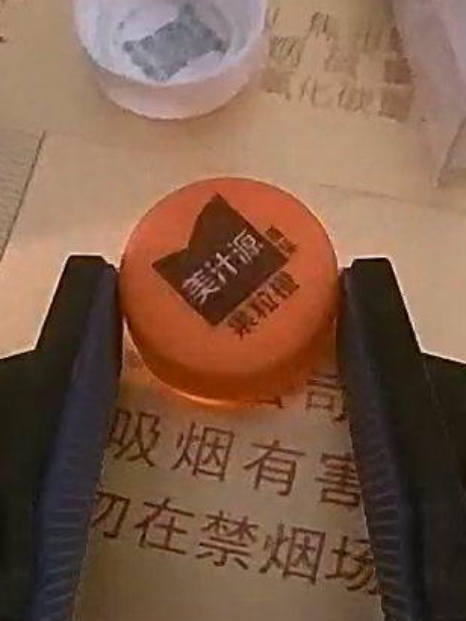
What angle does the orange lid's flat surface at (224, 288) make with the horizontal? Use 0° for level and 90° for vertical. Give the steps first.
Normal (right, down, forward): [-0.01, -0.30, -0.95]
Up: [-0.03, -0.36, -0.93]
Result: 4°

